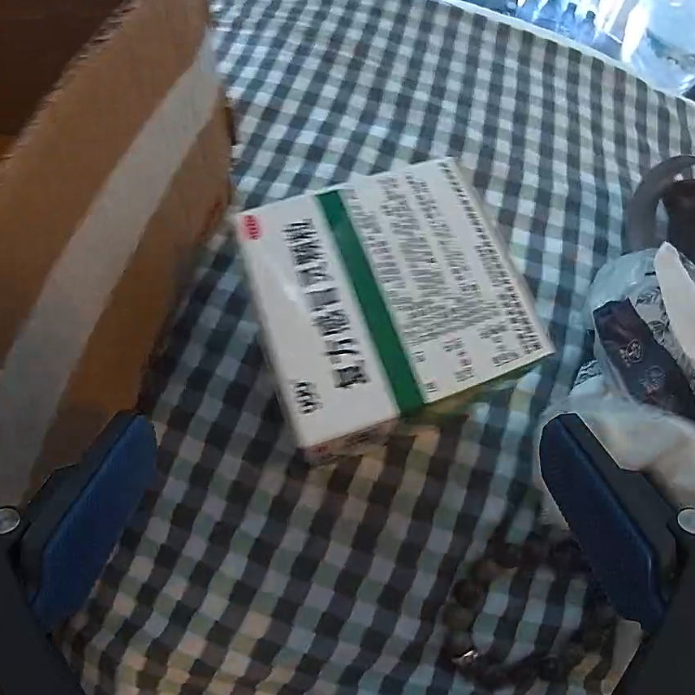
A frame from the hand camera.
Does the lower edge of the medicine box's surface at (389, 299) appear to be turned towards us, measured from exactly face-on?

yep

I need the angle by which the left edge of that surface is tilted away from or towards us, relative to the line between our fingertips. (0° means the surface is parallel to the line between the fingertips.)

0 degrees

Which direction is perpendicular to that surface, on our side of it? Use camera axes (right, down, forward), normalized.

[0.02, -0.30, -0.95]

